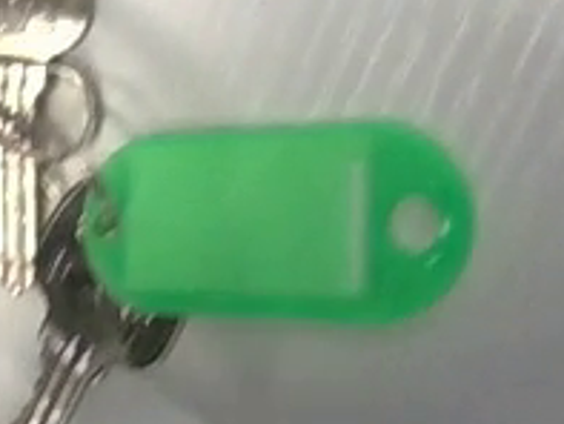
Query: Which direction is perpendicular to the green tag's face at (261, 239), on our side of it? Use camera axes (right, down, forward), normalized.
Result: x=-0.50, y=0.06, z=-0.86
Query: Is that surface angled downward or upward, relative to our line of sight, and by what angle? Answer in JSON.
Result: {"direction": "down", "degrees": 5}
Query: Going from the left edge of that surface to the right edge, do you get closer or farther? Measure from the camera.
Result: closer
